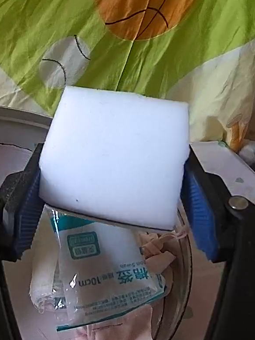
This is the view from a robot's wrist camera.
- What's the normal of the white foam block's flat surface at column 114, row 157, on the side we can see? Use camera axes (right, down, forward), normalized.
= (0.00, -0.29, -0.96)
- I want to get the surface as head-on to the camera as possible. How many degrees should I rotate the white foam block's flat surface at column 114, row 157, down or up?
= Turn it down by 20°.
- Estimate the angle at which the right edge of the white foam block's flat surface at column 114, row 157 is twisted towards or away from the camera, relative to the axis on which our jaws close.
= Towards the camera by 3°.
